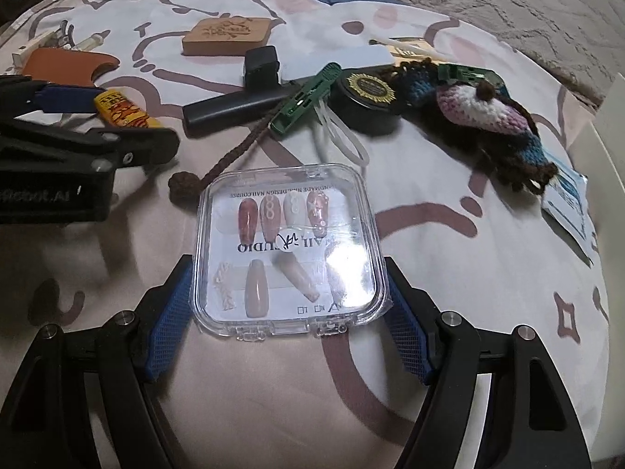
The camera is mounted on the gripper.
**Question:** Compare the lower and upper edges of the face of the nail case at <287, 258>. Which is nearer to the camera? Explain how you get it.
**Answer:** Normal (right, down, forward): [0.03, -0.44, -0.90]
Result: The lower edge

